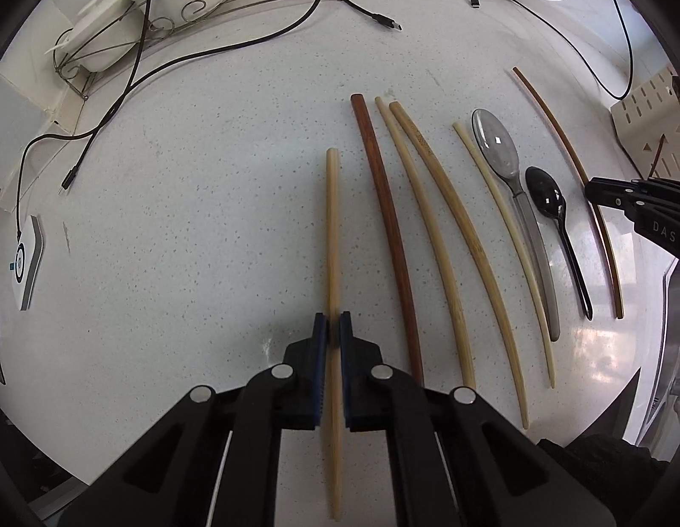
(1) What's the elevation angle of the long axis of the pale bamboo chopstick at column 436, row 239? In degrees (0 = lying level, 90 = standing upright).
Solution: 0°.
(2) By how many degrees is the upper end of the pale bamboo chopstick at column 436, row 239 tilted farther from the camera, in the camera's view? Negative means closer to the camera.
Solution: 4
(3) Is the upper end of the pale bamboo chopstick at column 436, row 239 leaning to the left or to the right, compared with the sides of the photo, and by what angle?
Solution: Left by 18°.
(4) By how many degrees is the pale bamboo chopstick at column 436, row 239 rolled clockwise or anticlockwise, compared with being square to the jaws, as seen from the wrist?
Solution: Anticlockwise by 18°.
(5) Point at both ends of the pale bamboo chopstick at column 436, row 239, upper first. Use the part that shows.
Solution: column 377, row 97 and column 471, row 389
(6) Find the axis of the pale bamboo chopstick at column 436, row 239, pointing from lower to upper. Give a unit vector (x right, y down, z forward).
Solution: [-0.28, -0.96, 0.07]
